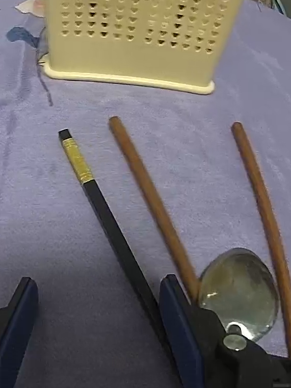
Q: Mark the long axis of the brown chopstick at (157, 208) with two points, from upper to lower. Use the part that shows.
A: (111, 117) and (200, 301)
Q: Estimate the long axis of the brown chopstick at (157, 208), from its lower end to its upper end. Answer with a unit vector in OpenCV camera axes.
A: [-0.38, -0.78, 0.49]
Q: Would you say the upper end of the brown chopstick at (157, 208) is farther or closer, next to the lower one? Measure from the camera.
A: Farther
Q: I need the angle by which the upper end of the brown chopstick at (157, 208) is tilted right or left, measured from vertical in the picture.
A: Left by 26 deg
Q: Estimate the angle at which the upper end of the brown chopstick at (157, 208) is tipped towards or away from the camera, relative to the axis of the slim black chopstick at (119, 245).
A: Away by 3 deg
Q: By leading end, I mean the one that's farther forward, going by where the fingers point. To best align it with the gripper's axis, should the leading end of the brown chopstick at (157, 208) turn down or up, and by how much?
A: Turn it down by 41 deg
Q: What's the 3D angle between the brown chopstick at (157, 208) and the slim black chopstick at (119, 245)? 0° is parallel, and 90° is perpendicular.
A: 5 deg
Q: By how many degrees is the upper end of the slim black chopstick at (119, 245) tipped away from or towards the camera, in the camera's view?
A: Away by 25 deg
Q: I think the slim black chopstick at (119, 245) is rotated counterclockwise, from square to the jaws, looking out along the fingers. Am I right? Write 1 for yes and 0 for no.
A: 1
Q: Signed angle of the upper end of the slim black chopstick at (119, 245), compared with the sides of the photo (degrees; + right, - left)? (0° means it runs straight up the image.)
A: -26
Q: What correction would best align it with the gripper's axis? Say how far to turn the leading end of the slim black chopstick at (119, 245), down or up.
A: Turn it down by 42 deg
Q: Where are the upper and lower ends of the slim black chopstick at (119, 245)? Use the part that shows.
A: (62, 129) and (175, 359)
